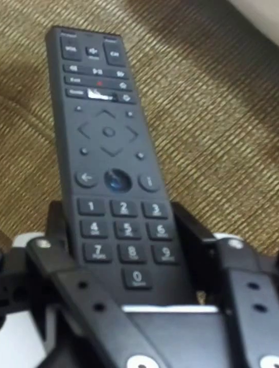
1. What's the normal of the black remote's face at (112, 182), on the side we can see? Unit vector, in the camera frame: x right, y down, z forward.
(0.37, -0.57, -0.73)
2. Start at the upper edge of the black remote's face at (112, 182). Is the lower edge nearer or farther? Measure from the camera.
nearer
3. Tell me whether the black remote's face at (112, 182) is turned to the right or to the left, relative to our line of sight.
right
